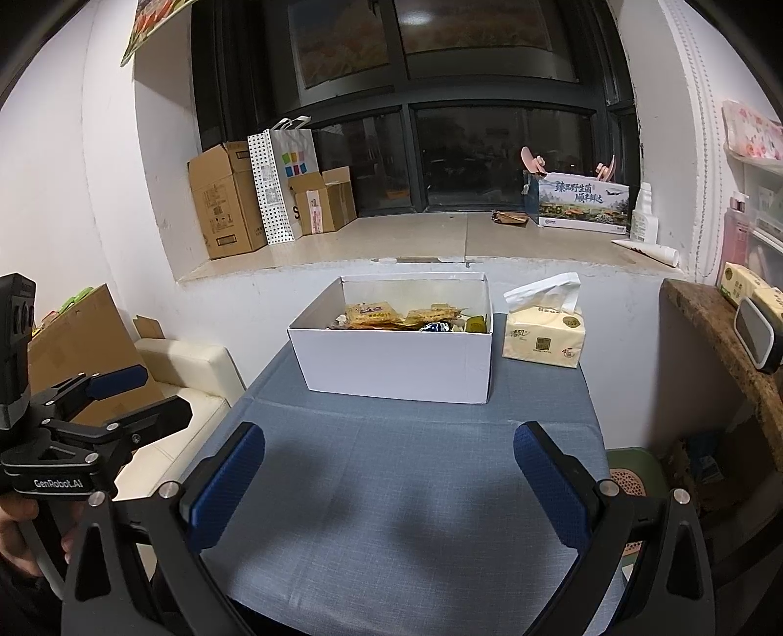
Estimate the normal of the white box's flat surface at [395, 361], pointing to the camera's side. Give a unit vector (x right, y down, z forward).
x=-0.23, y=0.50, z=-0.83
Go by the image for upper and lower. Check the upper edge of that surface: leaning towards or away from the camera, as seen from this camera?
Towards.
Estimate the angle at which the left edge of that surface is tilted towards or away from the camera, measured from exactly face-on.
Away by 16 deg.
